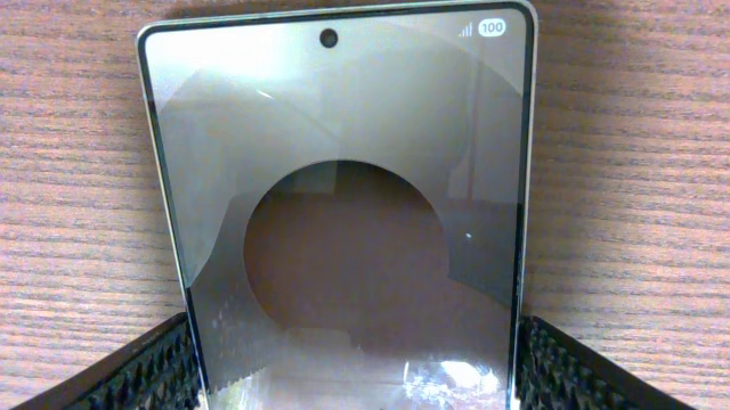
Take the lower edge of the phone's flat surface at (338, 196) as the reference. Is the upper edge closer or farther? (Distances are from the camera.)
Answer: Closer
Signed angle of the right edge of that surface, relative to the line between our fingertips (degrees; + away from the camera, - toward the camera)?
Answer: -1
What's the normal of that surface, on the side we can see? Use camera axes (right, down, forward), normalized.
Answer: (-0.03, 0.26, -0.96)
